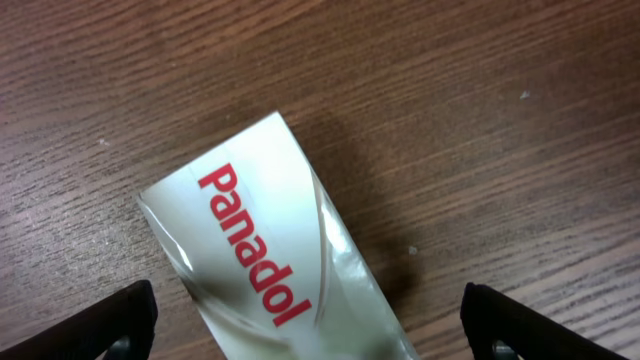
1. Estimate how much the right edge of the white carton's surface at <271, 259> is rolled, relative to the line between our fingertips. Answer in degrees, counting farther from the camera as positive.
0
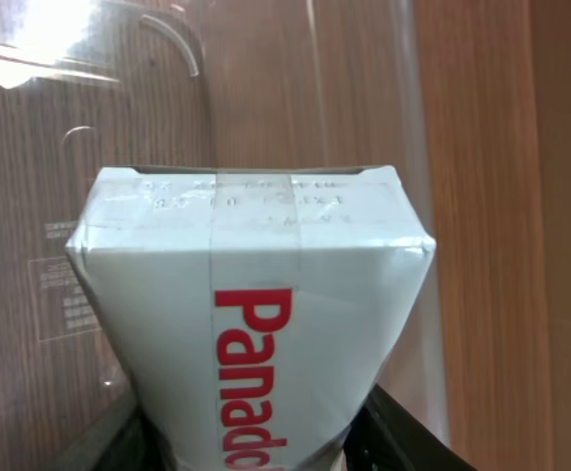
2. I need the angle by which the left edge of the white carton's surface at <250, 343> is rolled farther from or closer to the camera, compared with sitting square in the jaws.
5 degrees closer
